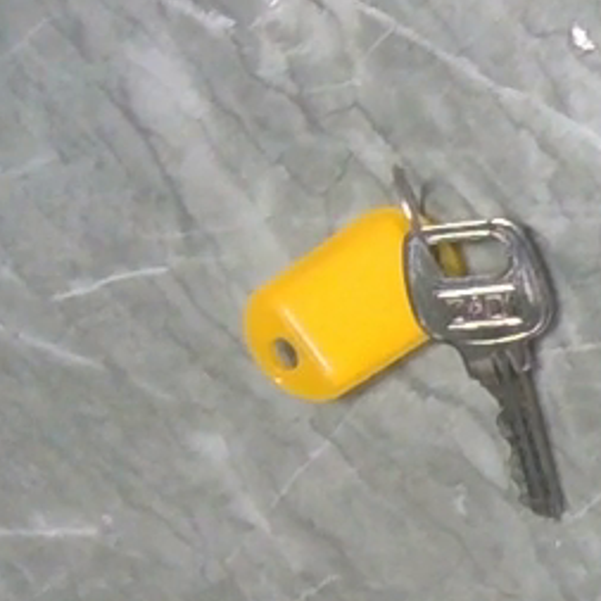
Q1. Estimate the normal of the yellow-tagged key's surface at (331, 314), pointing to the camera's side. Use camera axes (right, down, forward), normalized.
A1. [-0.69, 0.21, -0.69]

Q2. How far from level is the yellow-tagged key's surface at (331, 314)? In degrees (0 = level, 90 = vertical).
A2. 3°

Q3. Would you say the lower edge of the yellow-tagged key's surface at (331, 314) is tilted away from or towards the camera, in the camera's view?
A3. away from the camera

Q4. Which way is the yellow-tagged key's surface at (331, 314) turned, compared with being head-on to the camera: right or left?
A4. left

